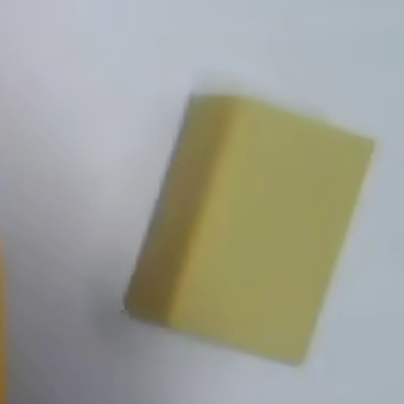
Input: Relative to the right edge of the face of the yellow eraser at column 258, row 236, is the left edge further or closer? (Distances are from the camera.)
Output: Closer
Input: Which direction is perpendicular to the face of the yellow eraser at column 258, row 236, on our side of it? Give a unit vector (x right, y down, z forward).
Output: [0.51, 0.11, -0.85]
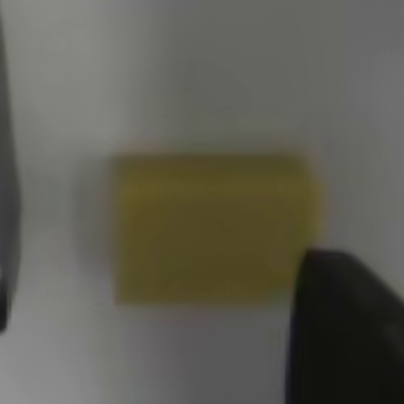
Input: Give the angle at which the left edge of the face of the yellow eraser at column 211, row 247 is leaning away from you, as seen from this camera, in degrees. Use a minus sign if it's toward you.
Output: -6
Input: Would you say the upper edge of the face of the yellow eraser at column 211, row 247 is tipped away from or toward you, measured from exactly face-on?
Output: Toward
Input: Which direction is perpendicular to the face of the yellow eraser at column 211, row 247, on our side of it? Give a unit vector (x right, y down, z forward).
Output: [0.08, 0.42, -0.91]
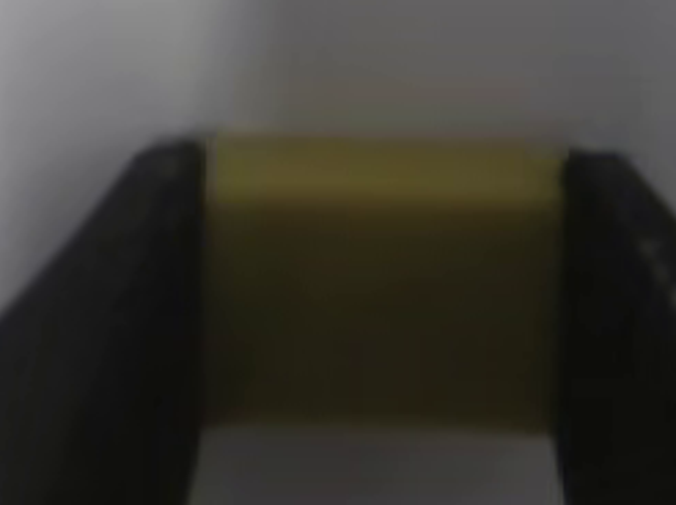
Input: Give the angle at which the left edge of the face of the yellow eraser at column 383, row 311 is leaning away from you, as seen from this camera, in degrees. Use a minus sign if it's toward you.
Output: -3
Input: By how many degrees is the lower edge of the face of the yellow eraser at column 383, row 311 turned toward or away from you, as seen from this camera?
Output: 20 deg away
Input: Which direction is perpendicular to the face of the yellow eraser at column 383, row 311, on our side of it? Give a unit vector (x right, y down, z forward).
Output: [0.01, 0.31, -0.95]
